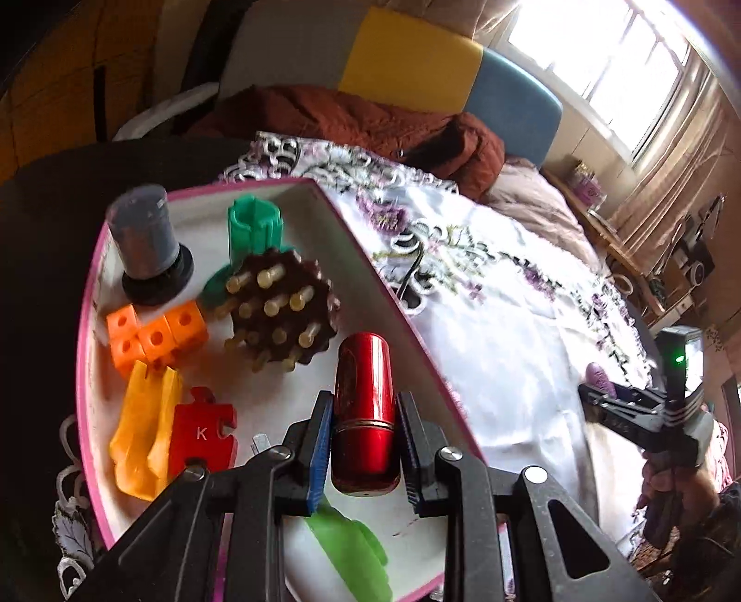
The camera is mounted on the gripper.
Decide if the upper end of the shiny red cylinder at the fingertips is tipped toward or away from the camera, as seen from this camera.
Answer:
away from the camera
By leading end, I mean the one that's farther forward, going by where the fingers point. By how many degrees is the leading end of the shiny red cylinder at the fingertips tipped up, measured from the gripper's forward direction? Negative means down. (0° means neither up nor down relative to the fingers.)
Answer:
30
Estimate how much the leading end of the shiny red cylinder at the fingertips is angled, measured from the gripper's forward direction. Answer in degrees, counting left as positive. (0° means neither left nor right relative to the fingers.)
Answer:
1
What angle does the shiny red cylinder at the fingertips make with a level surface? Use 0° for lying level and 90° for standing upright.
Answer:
10°
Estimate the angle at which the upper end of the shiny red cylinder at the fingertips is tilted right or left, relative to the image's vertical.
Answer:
1° left
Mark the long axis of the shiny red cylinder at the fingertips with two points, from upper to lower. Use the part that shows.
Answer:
(362, 332) and (365, 496)
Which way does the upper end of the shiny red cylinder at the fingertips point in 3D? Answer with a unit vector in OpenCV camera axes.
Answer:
(-0.03, -0.66, 0.75)
